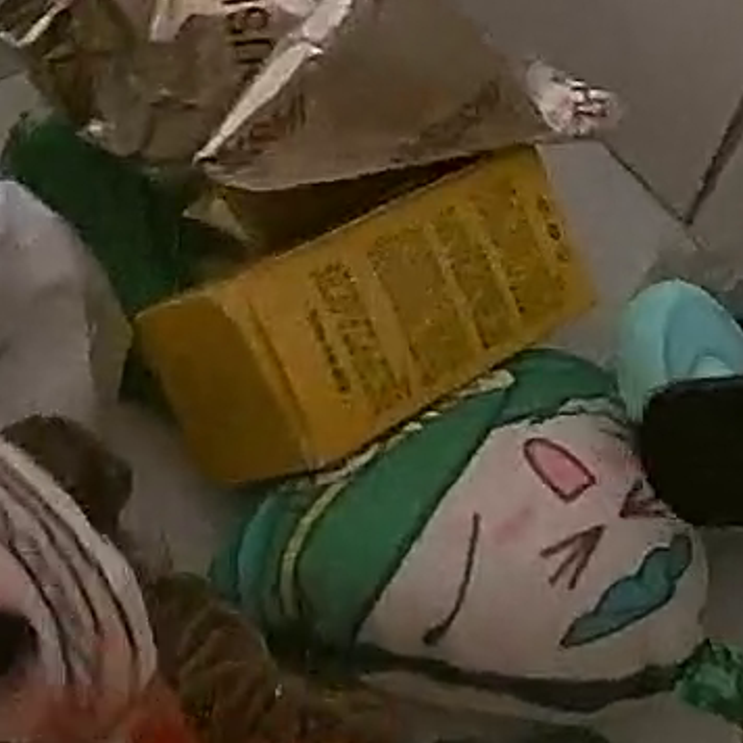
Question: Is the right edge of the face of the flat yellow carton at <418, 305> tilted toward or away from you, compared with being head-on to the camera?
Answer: Away

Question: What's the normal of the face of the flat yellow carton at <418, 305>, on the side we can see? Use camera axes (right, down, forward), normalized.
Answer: [0.62, -0.16, -0.77]

